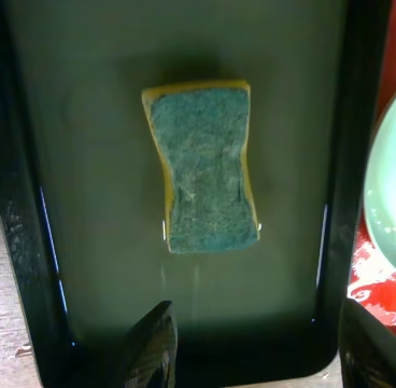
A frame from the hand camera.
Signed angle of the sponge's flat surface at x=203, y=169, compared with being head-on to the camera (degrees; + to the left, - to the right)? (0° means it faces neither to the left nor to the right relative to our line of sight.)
-3
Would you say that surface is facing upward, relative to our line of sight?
nope
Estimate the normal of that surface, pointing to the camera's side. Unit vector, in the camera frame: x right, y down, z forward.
(0.03, 0.38, -0.92)
